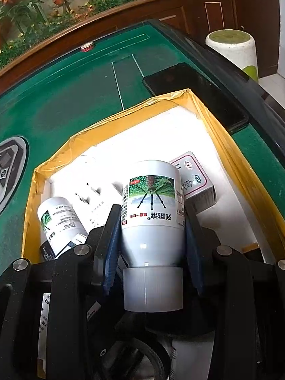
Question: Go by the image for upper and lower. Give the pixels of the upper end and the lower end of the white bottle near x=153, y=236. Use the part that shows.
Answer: x=153, y=160 and x=152, y=312

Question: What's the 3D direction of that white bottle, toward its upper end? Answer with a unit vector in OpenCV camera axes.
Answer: [0.02, -0.95, 0.32]

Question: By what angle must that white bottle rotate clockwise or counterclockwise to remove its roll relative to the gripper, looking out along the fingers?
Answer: 0 degrees.

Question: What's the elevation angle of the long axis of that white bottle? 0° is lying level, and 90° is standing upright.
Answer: 9 degrees.

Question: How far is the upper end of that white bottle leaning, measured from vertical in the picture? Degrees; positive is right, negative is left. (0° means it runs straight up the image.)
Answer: 0

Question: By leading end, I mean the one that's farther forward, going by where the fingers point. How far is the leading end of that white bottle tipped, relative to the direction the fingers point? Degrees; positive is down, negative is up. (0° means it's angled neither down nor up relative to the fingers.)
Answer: -49

